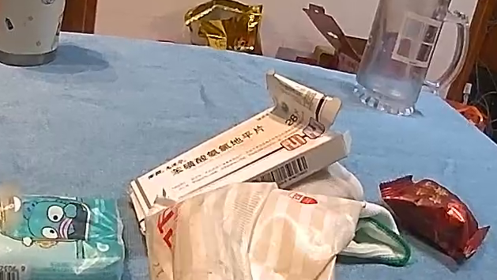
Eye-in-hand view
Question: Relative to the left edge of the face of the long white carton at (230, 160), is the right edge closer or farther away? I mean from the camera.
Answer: Closer.

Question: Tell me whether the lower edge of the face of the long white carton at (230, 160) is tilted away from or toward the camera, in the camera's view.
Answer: Toward.

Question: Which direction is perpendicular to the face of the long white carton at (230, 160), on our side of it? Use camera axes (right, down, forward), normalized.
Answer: x=-0.26, y=-0.81, z=-0.52

